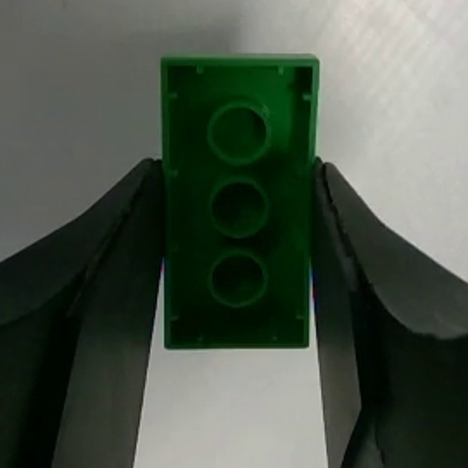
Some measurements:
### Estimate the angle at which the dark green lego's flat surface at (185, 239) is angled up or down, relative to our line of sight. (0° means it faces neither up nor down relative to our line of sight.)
17 degrees down.

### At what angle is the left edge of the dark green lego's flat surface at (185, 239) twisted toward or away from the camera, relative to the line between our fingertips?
5 degrees toward.

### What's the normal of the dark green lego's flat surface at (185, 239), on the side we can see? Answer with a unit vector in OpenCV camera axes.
(0.03, 0.28, -0.96)

